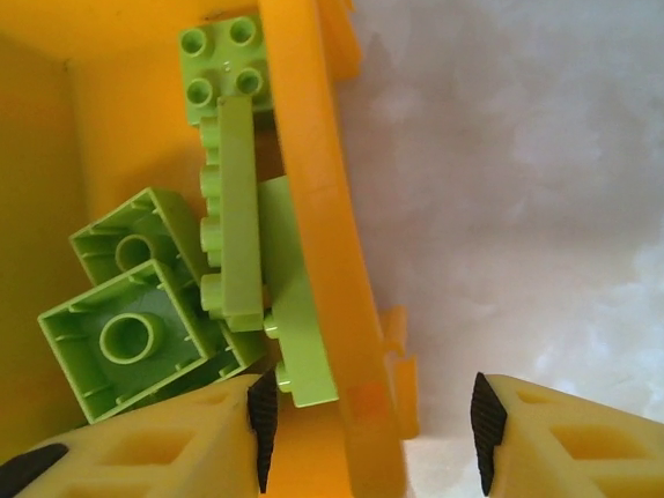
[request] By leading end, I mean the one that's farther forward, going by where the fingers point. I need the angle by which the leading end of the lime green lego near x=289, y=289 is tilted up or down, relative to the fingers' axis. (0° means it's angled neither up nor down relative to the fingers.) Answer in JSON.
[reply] {"direction": "up", "degrees": 62}
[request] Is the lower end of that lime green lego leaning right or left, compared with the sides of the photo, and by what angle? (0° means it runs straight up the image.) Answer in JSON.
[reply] {"direction": "right", "degrees": 10}
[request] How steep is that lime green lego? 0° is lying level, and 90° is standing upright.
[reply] 0 deg
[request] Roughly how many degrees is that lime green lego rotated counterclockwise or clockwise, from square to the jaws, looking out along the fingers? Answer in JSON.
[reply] {"direction": "counterclockwise", "degrees": 11}
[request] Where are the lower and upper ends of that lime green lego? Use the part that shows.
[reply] x=310, y=405 and x=270, y=179
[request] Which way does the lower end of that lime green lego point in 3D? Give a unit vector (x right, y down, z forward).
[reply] x=0.18, y=0.98, z=-0.01
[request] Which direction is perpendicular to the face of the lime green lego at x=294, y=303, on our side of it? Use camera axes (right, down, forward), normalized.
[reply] x=-0.23, y=0.03, z=-0.97
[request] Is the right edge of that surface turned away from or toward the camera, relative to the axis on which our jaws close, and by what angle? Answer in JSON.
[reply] {"direction": "toward", "degrees": 9}
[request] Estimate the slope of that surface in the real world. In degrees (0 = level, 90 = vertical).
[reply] 1 deg
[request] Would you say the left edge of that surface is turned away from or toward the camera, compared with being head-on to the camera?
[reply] Away
